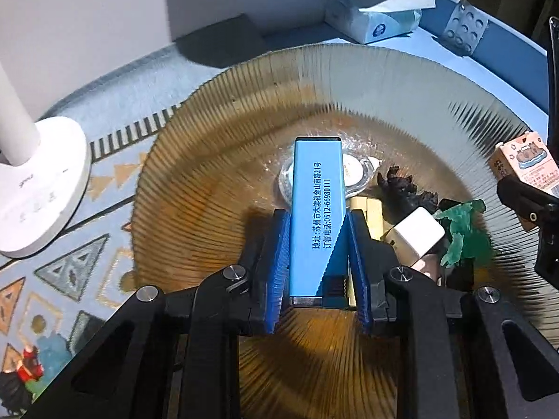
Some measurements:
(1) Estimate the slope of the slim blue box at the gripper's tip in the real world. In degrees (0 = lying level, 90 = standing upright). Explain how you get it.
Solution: Ends: upper (x=320, y=137); lower (x=315, y=306)
Axis, lower to upper (right, down, forward): (0.09, -0.91, 0.39)
Up: (-0.01, -0.48, -0.88)
Result: 5°
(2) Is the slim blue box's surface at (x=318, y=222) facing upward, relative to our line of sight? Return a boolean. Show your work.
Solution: Normal (right, down, forward): (-0.07, -0.40, -0.91)
Result: true
